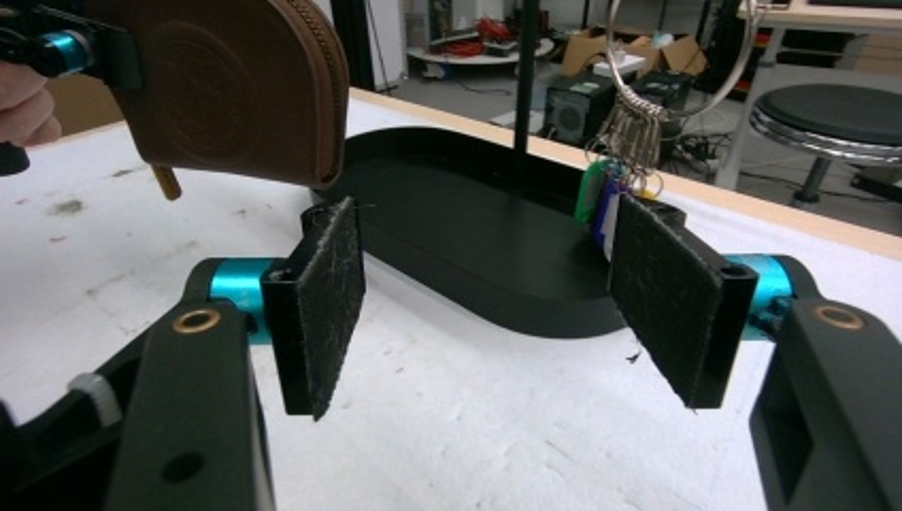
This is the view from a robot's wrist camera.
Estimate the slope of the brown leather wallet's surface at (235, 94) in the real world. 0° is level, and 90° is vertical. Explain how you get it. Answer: Normal (right, down, forward): (-0.25, 0.54, -0.80)
Up: (-0.02, -0.81, -0.59)
Result: 88°.
